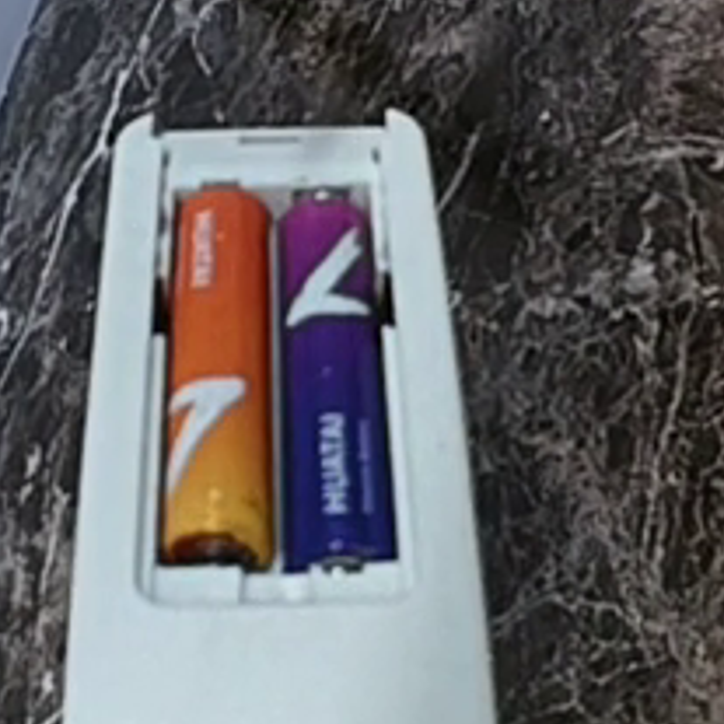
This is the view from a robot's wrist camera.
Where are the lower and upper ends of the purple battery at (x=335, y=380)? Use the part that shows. (x=341, y=566) and (x=327, y=194)
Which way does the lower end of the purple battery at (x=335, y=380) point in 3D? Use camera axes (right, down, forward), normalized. [0.04, 0.79, -0.61]
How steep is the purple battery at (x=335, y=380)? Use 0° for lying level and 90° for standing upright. 3°.
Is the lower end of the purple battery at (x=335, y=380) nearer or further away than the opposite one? Nearer.
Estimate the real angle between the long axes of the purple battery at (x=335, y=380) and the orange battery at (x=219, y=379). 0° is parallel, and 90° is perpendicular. 2°.
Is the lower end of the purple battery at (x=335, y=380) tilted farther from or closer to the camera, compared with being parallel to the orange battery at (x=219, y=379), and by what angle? 0°.
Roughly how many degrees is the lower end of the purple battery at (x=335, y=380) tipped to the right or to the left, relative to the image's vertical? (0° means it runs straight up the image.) To the right by 2°.
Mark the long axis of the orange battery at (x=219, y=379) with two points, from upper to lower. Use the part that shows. (x=218, y=190) and (x=222, y=568)
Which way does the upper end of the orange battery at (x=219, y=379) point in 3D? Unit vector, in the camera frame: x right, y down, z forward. [-0.08, -0.79, 0.61]
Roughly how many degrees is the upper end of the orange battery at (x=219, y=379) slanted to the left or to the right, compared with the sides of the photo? To the left by 1°.
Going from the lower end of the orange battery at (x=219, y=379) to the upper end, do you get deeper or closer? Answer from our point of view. Deeper.
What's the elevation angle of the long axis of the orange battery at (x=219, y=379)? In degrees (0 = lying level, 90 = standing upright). 1°.
